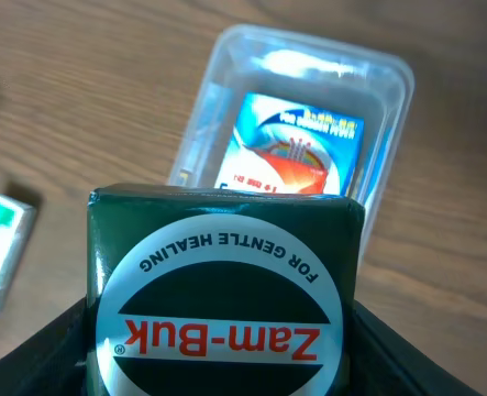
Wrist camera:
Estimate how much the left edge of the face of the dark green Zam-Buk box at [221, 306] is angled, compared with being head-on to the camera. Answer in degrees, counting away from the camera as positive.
-2

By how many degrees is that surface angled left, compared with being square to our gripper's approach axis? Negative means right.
-2

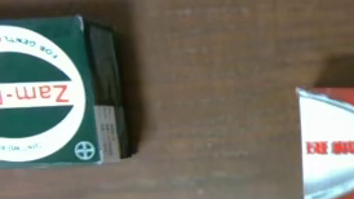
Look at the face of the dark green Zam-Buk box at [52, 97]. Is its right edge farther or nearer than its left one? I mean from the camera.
nearer

